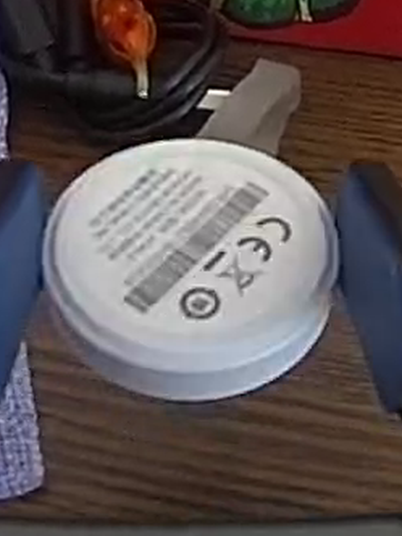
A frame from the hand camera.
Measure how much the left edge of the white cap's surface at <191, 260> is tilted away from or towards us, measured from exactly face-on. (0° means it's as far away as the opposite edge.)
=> 2 degrees away from us
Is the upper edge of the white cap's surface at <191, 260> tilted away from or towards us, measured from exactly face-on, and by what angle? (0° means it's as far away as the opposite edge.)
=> 37 degrees away from us
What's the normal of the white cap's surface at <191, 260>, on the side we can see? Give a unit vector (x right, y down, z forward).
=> [-0.02, -0.60, -0.80]
